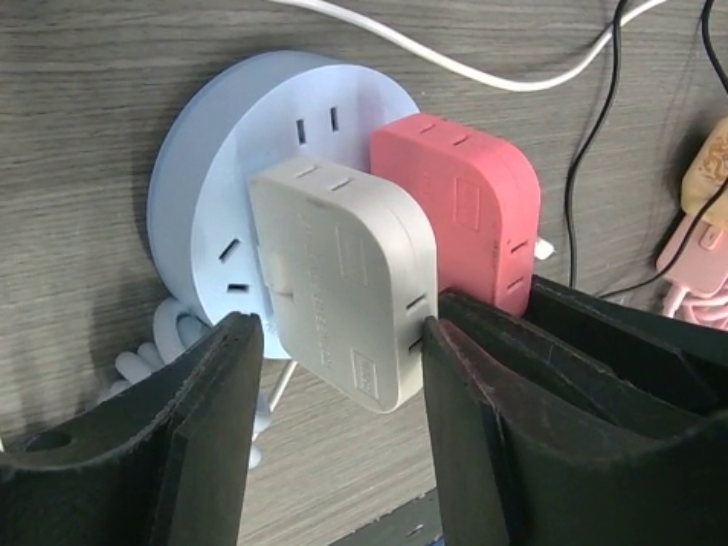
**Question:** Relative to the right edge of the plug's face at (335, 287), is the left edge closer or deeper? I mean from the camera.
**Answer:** Deeper

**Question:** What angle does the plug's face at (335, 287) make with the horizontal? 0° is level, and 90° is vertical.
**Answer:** 81 deg

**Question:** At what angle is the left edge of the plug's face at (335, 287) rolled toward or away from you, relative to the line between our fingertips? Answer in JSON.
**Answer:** {"direction": "away", "degrees": 46}

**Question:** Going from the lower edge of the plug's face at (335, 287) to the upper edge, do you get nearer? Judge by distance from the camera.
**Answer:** Yep

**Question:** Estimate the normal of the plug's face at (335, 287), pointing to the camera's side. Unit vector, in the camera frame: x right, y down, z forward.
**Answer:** (-0.70, 0.41, -0.59)

